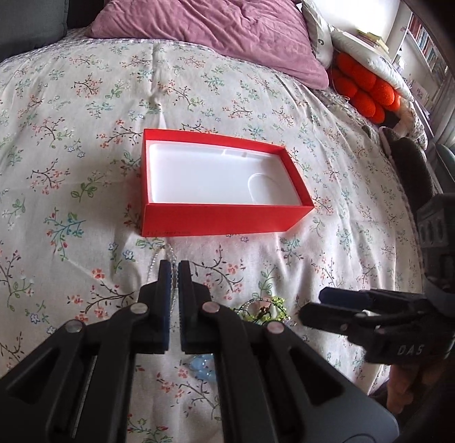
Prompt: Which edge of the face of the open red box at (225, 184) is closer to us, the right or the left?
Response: Left.

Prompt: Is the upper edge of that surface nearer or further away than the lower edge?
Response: Further away.

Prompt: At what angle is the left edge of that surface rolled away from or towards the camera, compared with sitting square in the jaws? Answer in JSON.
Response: {"direction": "towards", "degrees": 10}

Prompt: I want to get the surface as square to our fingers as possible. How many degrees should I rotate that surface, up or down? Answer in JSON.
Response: {"turn": "down", "degrees": 38}

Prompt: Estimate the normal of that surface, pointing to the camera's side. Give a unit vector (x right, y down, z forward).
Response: [0.42, -0.34, -0.84]

